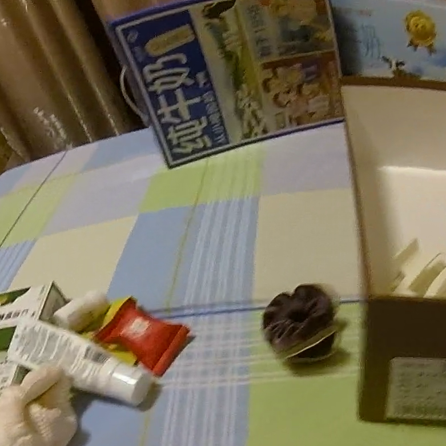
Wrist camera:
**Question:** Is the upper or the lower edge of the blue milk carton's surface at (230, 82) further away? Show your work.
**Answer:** Normal (right, down, forward): x=0.28, y=0.52, z=-0.81
Result: lower

